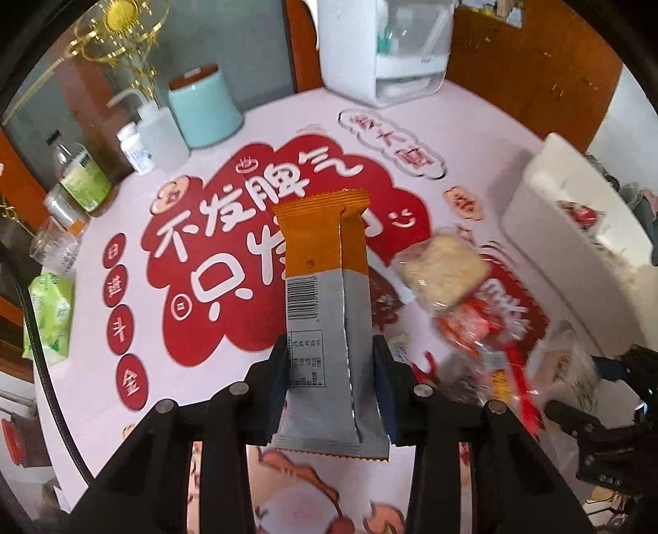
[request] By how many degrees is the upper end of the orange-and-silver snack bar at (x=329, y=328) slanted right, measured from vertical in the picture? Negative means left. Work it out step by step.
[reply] Ends: upper (x=325, y=190); lower (x=332, y=464)
Result: -2
